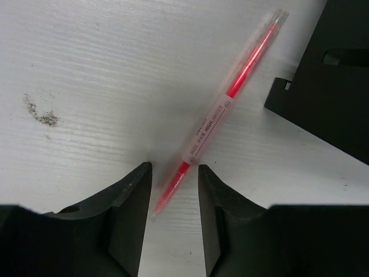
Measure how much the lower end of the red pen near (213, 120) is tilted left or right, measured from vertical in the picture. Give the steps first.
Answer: Ends: lower (153, 215); upper (283, 9)
Result: left by 32 deg
